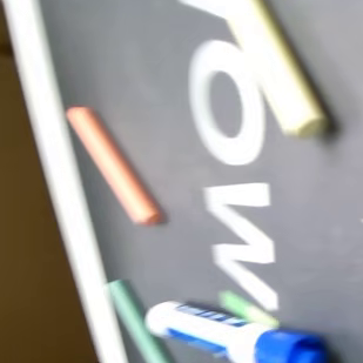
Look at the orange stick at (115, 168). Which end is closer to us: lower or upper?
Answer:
Lower.
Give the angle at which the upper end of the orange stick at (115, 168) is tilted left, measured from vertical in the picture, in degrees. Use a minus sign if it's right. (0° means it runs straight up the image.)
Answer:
34
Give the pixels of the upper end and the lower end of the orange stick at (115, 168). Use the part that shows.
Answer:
(74, 106) and (152, 224)
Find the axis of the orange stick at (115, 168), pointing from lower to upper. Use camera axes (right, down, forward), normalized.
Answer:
x=-0.43, y=-0.66, z=0.62
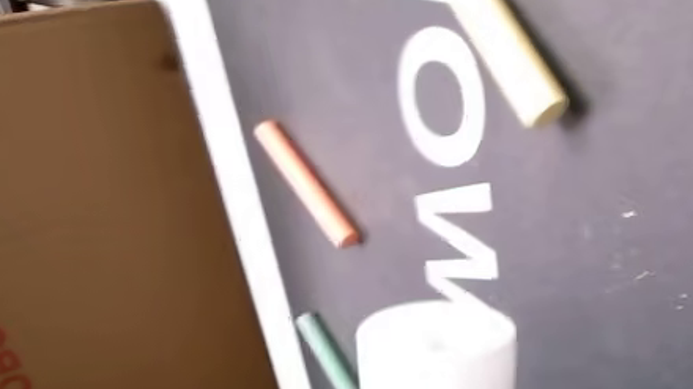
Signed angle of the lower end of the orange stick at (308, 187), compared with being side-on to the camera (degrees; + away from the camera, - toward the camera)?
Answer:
-41
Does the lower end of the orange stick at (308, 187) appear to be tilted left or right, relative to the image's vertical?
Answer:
Right.
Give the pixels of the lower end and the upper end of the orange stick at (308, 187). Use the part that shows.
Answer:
(351, 246) and (261, 123)
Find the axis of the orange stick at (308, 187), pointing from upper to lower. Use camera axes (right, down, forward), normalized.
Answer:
x=0.47, y=0.64, z=-0.61
